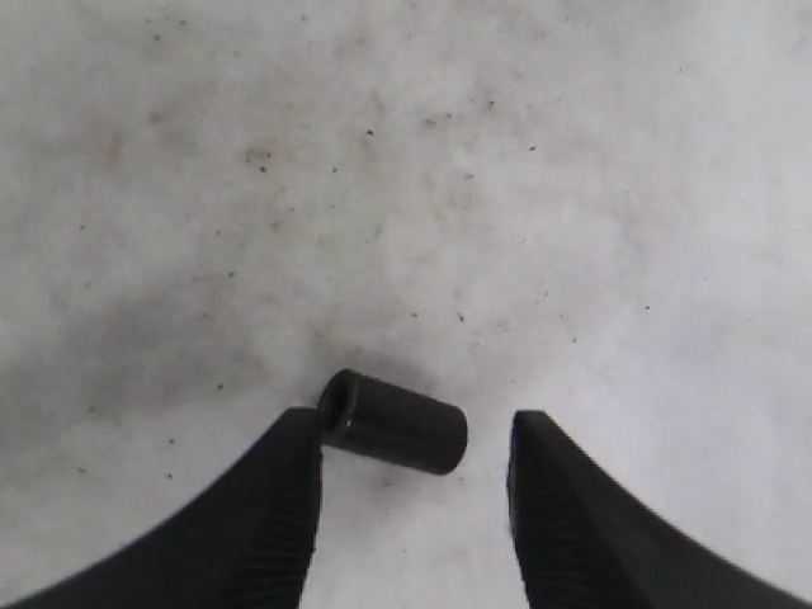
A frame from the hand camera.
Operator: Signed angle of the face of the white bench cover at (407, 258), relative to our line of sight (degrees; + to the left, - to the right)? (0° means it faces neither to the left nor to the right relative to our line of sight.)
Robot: -30
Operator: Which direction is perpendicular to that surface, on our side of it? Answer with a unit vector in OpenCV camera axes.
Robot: x=0.50, y=0.04, z=-0.86
